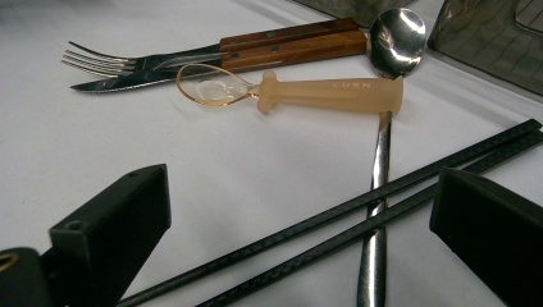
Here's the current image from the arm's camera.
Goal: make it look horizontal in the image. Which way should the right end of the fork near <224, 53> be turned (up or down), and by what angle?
Turn it 7 degrees down
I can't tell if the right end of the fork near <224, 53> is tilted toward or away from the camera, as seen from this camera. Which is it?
Toward the camera
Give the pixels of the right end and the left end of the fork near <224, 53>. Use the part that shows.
<365, 36> and <66, 74>
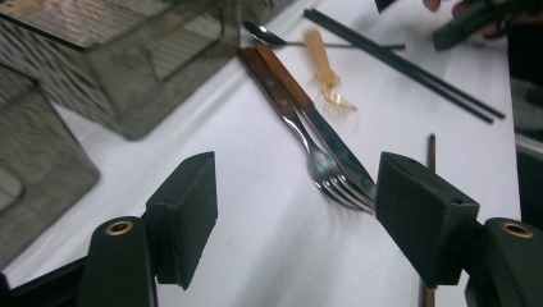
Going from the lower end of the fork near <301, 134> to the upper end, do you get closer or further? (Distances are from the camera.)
Further
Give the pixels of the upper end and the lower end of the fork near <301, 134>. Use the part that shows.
<242, 47> and <359, 221>
